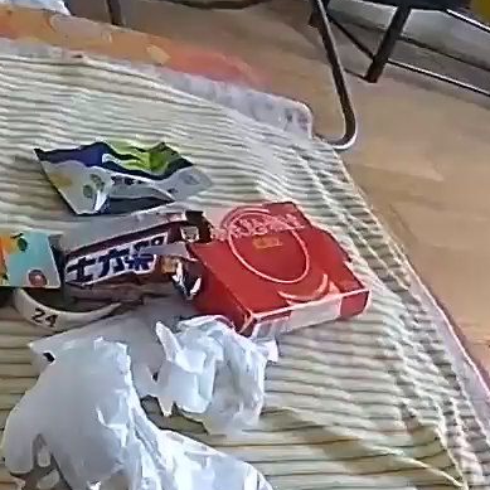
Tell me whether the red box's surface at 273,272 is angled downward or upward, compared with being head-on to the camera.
up
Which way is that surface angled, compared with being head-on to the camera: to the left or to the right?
right
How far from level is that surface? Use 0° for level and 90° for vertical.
7°
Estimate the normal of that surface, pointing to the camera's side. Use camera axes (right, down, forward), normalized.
x=0.53, y=-0.73, z=-0.43
